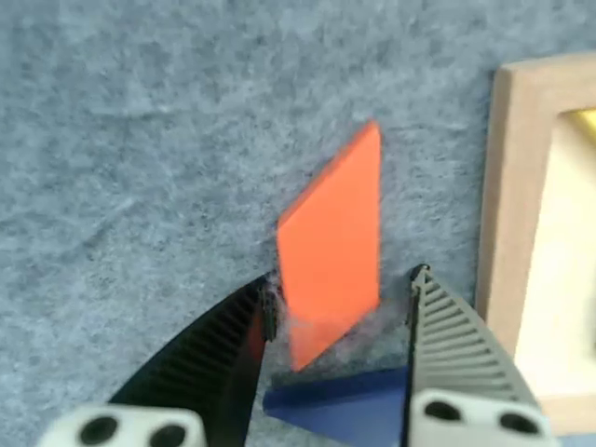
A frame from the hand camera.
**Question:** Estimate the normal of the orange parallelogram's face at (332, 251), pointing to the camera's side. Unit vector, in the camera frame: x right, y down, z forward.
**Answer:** (0.01, 0.51, -0.86)

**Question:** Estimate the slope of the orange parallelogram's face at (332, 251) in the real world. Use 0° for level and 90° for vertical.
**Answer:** 2°.

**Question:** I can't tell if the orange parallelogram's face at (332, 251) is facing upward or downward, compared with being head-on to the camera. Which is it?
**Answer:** Downward.

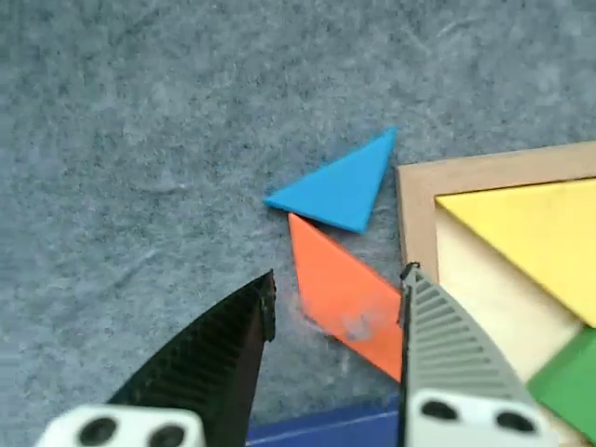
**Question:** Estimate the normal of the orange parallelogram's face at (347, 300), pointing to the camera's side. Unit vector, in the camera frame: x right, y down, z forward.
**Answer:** (-0.05, 0.20, -0.98)

